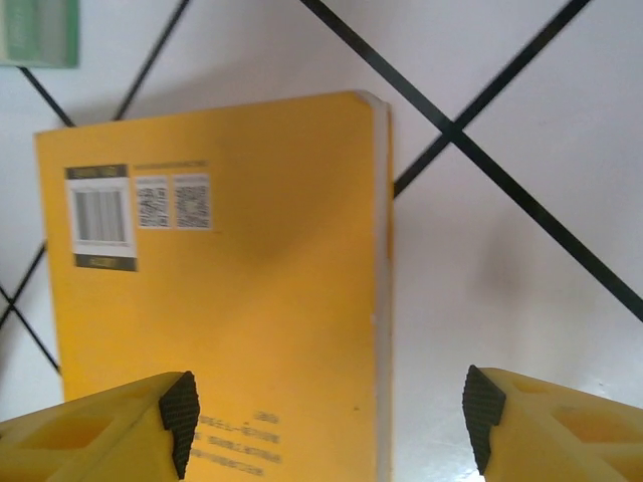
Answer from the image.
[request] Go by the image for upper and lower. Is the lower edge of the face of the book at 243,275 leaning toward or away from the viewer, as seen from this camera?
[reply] Away
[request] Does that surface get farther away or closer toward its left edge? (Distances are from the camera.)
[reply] Farther away
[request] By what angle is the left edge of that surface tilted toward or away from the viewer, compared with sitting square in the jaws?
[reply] 22 degrees away
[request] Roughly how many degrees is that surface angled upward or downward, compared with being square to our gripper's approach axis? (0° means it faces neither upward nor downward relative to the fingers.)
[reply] 18 degrees up
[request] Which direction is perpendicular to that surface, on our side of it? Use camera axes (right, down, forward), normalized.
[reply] x=-0.38, y=0.14, z=-0.91
